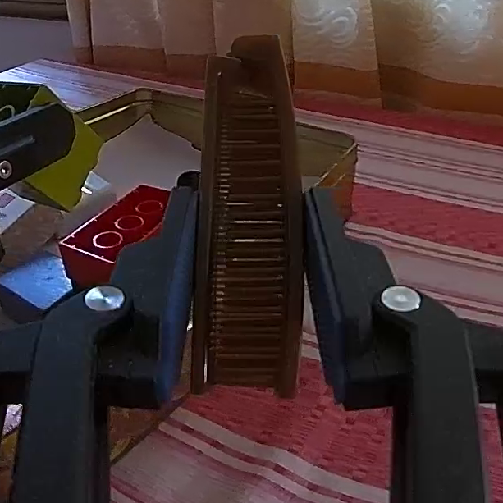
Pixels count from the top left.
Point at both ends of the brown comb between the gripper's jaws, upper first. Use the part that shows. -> (252, 36) and (247, 396)
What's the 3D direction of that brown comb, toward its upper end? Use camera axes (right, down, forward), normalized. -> x=0.01, y=-0.95, z=0.31
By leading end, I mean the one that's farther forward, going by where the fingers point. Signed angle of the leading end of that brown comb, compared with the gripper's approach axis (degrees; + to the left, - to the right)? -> -1
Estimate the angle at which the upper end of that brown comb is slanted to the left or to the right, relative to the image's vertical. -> to the right by 1 degree
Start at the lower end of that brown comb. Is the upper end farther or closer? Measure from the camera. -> farther
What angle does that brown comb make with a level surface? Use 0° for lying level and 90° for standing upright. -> 35 degrees
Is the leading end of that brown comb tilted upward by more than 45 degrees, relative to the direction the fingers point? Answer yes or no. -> no
